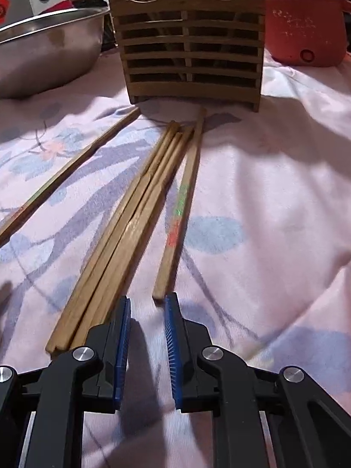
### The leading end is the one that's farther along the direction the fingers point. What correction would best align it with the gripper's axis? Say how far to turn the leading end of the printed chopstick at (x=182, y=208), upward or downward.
turn it down by 40°

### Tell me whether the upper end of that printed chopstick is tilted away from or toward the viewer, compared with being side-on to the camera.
away

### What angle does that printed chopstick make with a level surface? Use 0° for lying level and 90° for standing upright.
1°

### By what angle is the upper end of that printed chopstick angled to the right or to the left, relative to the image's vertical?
right by 13°

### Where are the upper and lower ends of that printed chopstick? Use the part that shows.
(x=202, y=110) and (x=159, y=306)

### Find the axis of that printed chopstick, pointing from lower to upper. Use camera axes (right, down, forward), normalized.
(0.18, -0.79, 0.59)

